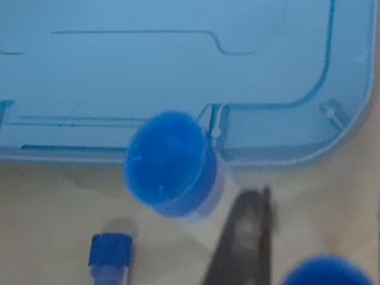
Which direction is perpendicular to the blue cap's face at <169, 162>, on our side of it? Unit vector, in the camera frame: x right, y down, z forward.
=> [-0.36, -0.15, -0.92]
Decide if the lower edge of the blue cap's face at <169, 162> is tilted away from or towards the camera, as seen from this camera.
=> Towards
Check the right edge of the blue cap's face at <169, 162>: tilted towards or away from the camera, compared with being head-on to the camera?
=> Towards
